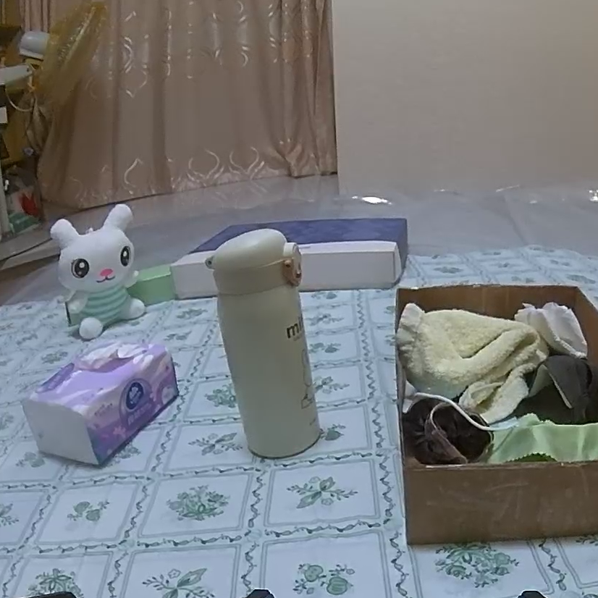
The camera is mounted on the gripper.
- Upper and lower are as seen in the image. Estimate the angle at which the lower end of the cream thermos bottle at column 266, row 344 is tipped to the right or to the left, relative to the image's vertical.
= 8° to the right
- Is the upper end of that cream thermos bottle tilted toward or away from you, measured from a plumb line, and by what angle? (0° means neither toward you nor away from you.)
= 4° away from me
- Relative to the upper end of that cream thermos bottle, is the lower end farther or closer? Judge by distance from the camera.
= farther
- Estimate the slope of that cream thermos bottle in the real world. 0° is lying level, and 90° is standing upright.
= 86°
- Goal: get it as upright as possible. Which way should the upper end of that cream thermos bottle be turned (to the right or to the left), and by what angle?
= turn it 1° to the left
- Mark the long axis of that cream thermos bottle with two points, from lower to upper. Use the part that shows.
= column 284, row 458 and column 251, row 230
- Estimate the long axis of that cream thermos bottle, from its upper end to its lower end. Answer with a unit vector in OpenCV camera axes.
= [0.11, 0.96, 0.27]
